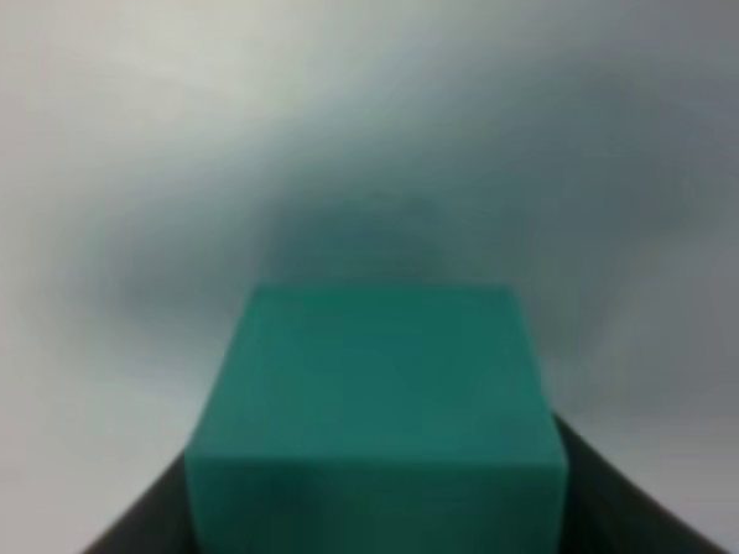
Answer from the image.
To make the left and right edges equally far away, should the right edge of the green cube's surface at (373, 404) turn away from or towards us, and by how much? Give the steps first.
Normal (right, down, forward): (-0.03, -0.87, -0.49)
Result: Turn it 2° away from us.
